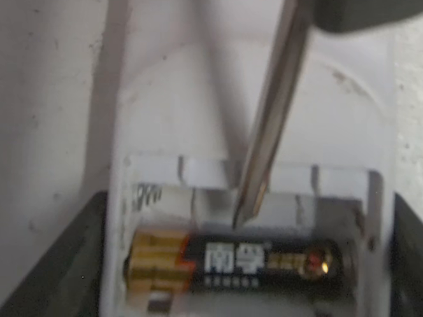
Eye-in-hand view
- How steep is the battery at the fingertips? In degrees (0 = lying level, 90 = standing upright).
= 0°
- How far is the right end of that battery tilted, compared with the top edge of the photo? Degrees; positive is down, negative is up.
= 4
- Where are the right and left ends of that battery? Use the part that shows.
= (347,272) and (125,258)
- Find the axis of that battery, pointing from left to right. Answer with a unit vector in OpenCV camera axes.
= x=1.00, y=0.06, z=-0.03
